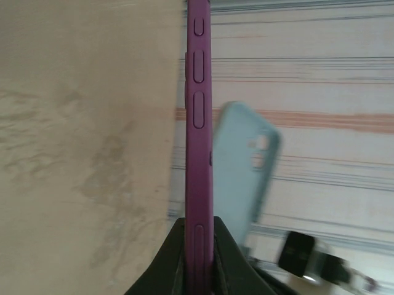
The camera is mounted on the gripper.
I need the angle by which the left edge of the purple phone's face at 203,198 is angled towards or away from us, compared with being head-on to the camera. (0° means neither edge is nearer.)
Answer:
Towards by 9°
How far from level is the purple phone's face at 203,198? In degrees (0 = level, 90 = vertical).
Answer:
69°
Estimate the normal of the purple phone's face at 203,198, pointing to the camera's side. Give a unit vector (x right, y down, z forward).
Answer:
(0.13, -0.14, -0.98)
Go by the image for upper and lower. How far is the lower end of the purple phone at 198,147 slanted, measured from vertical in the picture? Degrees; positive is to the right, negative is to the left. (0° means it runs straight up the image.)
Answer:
0
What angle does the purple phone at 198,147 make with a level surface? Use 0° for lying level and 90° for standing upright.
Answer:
7°
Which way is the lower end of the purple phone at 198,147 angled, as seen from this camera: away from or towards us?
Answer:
Towards
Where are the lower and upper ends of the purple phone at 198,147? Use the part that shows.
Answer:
199,294 and 198,0
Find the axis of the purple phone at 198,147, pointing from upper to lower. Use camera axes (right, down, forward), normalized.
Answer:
(0.00, 0.99, -0.15)
